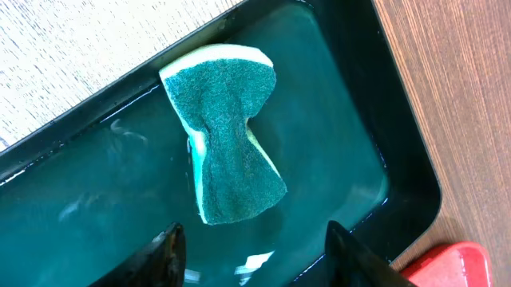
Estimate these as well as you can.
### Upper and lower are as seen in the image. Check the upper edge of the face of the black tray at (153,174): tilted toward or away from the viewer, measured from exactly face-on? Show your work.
Normal (right, down, forward): [0.32, 0.18, -0.93]
Result: toward

